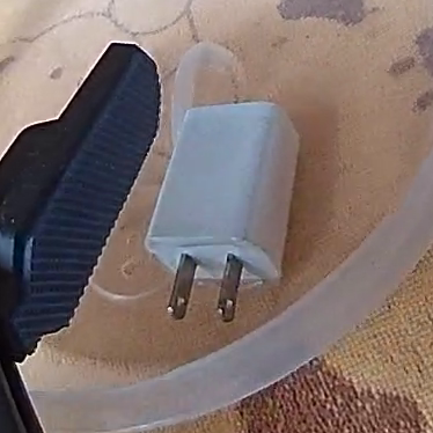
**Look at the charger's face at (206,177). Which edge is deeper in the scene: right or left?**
Left

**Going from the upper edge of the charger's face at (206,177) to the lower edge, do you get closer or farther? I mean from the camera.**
Closer

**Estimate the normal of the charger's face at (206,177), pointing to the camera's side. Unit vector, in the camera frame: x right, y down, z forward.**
[-0.42, -0.50, -0.76]

